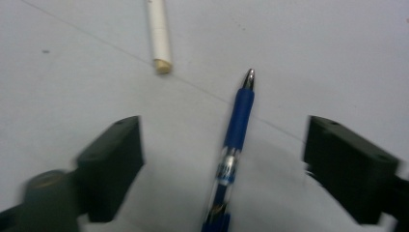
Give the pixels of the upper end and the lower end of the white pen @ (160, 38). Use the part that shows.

(155, 0) and (164, 73)

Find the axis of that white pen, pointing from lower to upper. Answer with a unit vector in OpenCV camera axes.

x=-0.16, y=-0.96, z=0.24

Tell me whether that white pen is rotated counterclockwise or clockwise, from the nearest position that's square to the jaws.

Counterclockwise.

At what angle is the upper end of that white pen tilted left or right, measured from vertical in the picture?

Left by 7°.

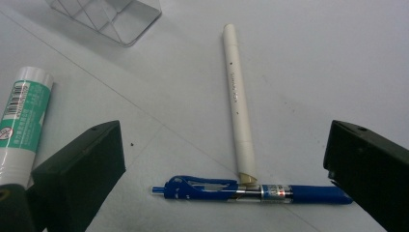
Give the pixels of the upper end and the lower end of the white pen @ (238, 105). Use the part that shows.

(228, 24) and (249, 184)

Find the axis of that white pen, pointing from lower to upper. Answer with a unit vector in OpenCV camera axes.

x=-0.05, y=-0.91, z=0.41

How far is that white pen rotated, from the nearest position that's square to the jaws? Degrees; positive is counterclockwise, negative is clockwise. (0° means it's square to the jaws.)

4

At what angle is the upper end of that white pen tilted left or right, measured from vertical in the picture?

Left by 8°.

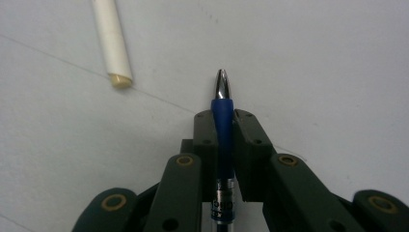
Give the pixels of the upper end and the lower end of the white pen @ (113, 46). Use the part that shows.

(102, 0) and (123, 87)

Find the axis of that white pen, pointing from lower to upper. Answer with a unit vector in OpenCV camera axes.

x=-0.28, y=-0.95, z=0.13

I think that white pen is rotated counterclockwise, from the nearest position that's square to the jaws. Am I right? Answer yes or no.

Yes.

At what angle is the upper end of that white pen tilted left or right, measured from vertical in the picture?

Left by 14°.

